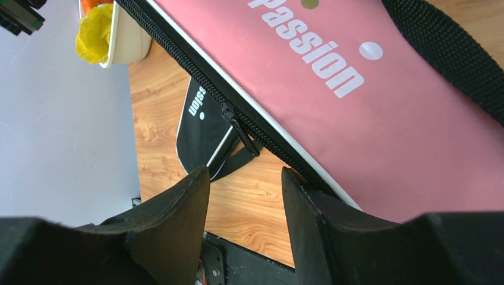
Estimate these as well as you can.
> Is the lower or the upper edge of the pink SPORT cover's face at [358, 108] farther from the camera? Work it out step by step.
Normal (right, down, forward): [0.16, -0.29, -0.94]
Result: the upper edge
